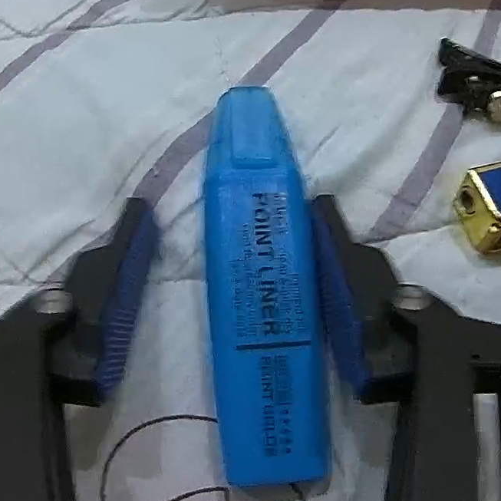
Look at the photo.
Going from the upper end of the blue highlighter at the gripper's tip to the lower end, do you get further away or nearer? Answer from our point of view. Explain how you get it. Ends: lower (281, 484); upper (240, 87)
Axis, upper to lower (right, down, forward): x=0.09, y=0.92, z=-0.39
Result: nearer
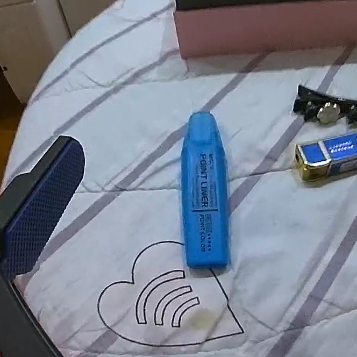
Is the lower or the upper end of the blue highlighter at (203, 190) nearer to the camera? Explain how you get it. Ends: upper (201, 112); lower (206, 267)
Axis, lower to upper (right, down, forward): x=0.03, y=-0.86, z=0.51
Result: lower
